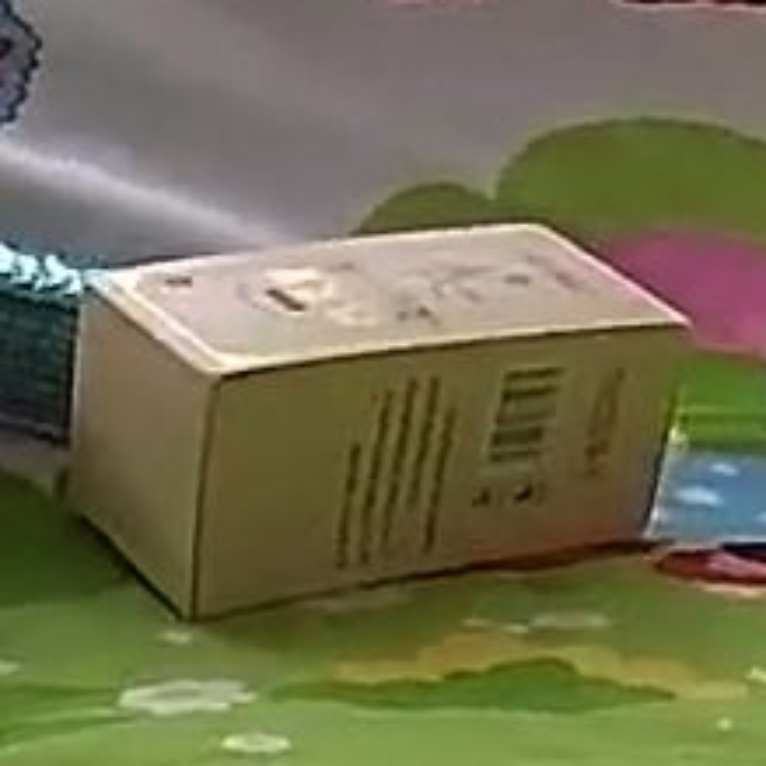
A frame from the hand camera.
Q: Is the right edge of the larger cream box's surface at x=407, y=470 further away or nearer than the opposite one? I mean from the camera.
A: Further away.
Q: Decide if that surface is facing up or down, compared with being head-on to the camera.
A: Down.
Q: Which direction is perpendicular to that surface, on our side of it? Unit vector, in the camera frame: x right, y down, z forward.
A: x=0.50, y=0.40, z=-0.77
